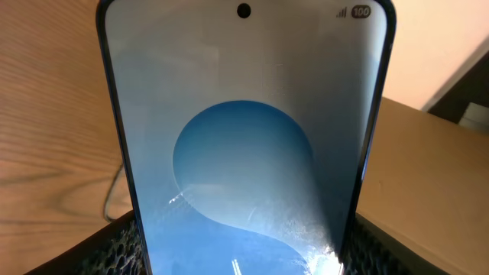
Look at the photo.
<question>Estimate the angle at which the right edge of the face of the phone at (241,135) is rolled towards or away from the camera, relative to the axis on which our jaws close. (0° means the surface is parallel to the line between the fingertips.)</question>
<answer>towards by 1°</answer>
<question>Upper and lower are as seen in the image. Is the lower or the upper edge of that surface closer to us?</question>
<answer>upper</answer>
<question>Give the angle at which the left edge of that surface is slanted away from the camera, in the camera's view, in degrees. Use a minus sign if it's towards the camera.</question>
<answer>2</answer>
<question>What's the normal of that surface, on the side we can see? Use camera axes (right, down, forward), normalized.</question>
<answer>x=-0.03, y=0.35, z=-0.94</answer>
